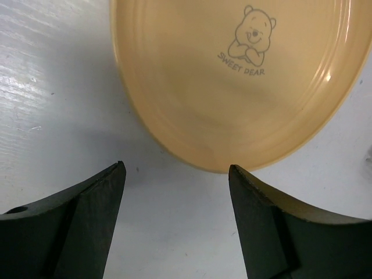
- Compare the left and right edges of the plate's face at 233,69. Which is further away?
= The right edge
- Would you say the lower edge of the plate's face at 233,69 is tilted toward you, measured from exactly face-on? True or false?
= False
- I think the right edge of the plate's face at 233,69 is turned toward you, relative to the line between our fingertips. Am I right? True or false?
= False
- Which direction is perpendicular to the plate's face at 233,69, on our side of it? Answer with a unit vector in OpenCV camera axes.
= (0.36, 0.40, -0.84)
